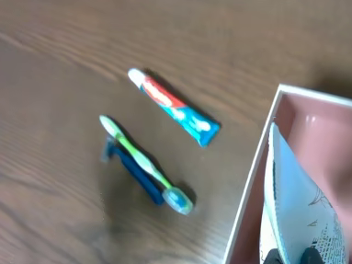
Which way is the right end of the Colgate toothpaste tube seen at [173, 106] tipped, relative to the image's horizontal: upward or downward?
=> down
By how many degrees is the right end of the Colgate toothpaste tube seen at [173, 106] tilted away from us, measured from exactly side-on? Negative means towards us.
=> -30
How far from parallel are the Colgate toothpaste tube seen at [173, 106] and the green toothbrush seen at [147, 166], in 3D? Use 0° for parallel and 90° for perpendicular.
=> 8°
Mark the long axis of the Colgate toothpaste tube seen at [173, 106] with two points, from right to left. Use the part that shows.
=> [212, 138] and [129, 70]
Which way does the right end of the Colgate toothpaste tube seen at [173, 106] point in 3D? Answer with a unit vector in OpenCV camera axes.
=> [0.68, 0.59, -0.45]
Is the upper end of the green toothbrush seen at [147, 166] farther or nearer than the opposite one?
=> farther
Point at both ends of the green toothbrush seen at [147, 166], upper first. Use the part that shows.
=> [100, 115] and [190, 212]
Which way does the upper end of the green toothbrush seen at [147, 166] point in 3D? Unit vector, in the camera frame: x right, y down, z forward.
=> [-0.58, -0.61, 0.54]
